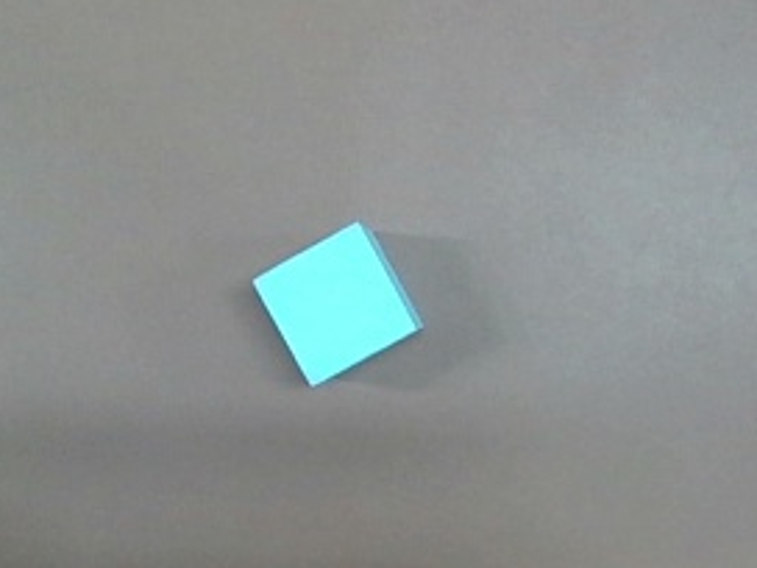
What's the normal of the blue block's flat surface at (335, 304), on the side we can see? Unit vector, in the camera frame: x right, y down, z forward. x=-0.12, y=-0.02, z=-0.99
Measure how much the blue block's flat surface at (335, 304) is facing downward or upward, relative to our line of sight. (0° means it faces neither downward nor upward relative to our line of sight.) 0 degrees.
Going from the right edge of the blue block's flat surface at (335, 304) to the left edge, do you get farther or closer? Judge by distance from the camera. Farther.
